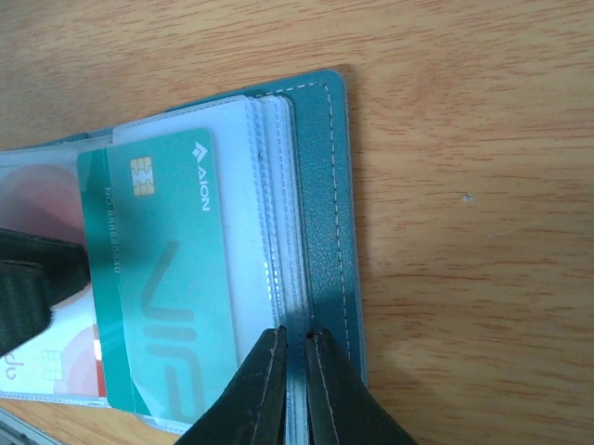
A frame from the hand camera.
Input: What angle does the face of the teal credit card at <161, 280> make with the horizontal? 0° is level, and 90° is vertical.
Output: 4°
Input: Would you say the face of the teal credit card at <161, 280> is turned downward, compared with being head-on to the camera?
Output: yes
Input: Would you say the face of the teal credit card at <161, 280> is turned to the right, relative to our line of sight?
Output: no
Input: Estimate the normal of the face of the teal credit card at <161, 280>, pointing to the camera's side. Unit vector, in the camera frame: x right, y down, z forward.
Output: x=-0.40, y=0.09, z=-0.91
